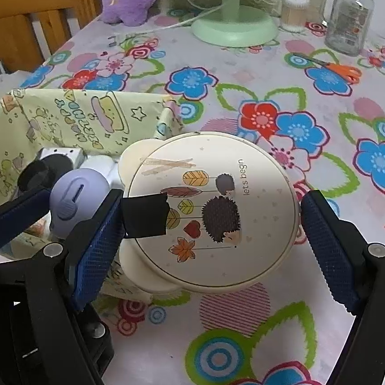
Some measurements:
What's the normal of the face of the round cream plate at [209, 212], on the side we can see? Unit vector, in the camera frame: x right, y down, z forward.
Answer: [0.04, -0.42, -0.90]
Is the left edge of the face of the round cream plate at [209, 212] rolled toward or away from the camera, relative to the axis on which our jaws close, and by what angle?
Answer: 6° toward
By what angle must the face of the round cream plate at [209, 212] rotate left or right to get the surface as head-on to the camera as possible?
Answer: turn it 5° left
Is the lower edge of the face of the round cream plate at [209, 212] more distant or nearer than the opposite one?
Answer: nearer
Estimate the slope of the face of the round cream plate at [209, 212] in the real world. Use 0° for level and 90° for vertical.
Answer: 9°
